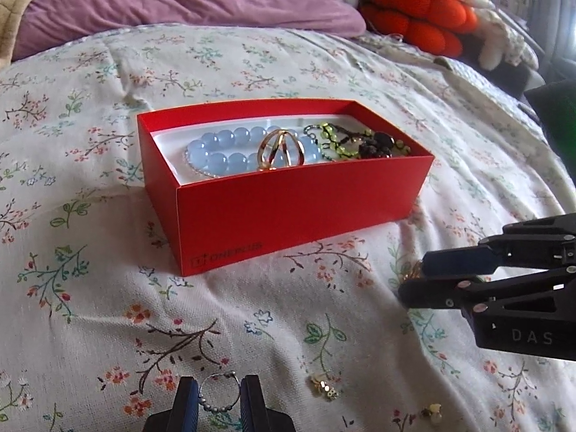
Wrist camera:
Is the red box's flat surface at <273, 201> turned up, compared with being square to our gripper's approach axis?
No
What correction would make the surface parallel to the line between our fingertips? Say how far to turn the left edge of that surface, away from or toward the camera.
Turn it away from the camera by 22 degrees
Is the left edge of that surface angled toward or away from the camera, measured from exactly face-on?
Toward the camera
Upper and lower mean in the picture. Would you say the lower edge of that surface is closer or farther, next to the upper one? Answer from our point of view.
Farther
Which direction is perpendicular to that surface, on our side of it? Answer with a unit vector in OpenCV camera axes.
(0.50, 0.59, -0.64)
